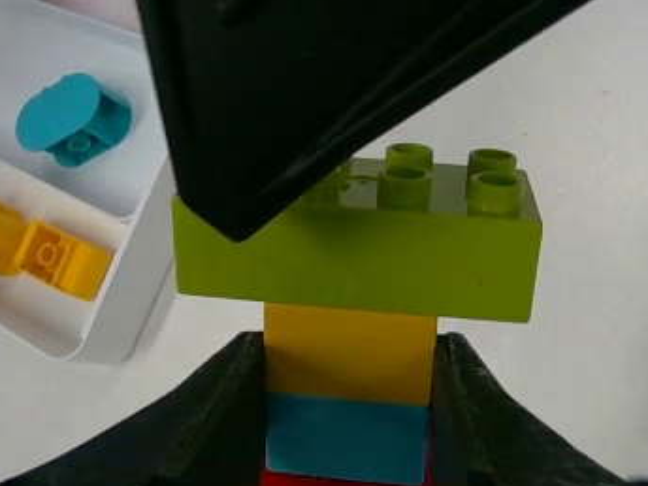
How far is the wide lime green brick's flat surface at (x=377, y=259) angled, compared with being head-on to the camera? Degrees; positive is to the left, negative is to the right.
5
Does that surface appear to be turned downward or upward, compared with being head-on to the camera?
Down.
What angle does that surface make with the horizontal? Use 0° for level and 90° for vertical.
35 deg.
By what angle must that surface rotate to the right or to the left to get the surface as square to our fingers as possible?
Turn it 5 deg right.
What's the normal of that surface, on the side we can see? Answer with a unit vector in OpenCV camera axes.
(-0.14, 0.34, -0.93)
